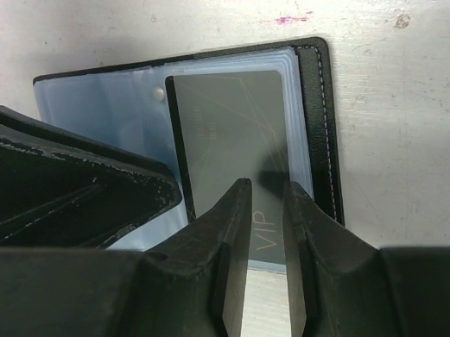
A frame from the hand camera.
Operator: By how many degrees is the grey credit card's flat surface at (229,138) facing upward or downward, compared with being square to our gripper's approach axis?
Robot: 31 degrees up
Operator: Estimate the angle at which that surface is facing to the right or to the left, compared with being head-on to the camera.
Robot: 27 degrees left
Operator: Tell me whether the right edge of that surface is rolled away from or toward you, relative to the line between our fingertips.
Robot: Toward
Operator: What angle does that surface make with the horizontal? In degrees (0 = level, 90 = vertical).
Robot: 1 degree
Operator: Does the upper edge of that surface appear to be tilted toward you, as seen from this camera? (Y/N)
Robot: Y
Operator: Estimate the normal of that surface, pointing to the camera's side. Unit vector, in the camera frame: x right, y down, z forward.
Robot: (-0.44, 0.36, -0.82)
